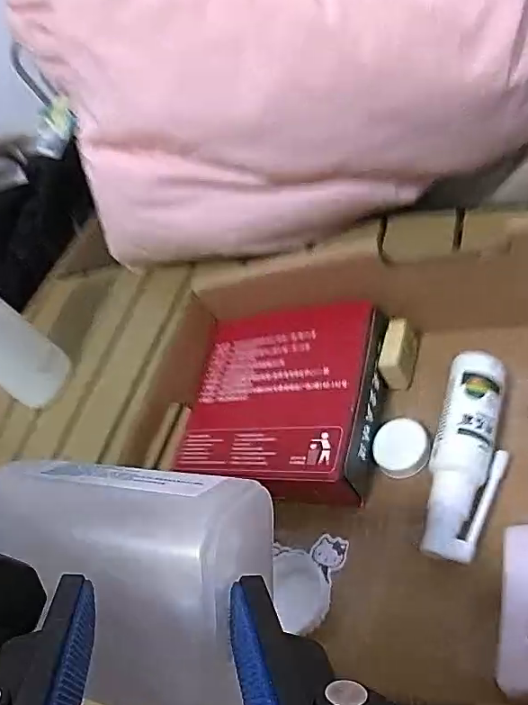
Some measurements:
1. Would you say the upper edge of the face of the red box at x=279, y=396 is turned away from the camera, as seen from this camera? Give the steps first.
Normal (right, down, forward): (-0.48, -0.57, -0.66)
Result: yes
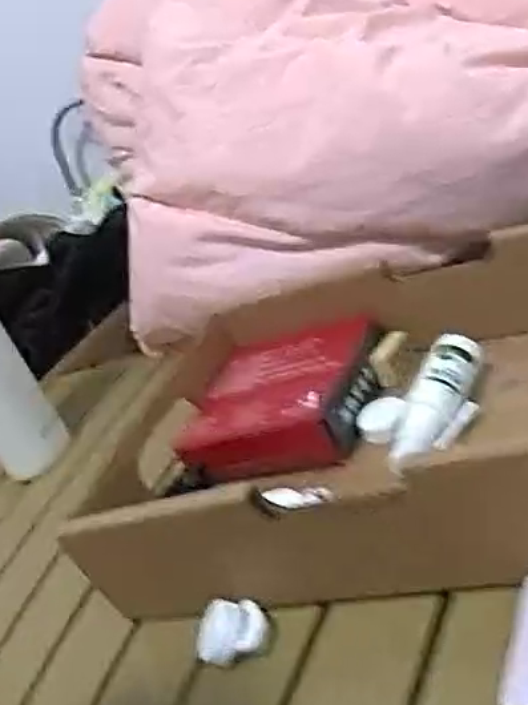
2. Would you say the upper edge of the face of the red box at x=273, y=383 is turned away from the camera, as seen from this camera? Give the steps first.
Normal (right, down, forward): (-0.45, -0.80, -0.39)
Result: yes
